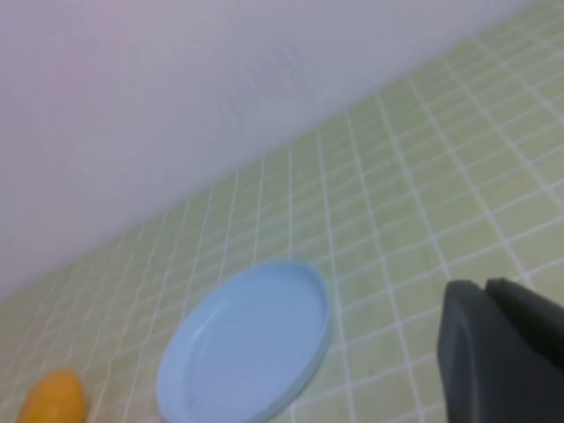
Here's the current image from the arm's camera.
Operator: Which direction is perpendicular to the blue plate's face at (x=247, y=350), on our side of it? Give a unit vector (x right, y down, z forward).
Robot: x=-0.53, y=-0.71, z=-0.46
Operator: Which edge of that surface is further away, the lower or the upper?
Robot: the upper edge
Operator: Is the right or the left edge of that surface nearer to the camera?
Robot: the right edge
